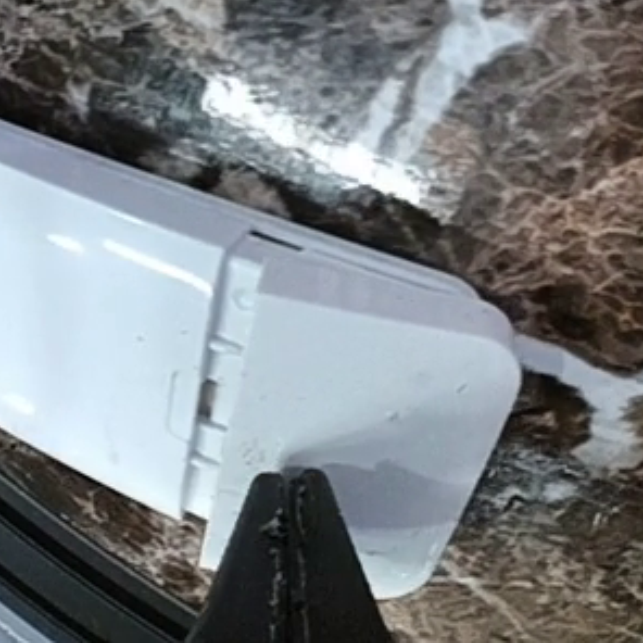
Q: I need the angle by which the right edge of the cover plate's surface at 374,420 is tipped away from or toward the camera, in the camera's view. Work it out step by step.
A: Normal (right, down, forward): [-0.20, 0.44, -0.88]
Result: 10 degrees toward the camera
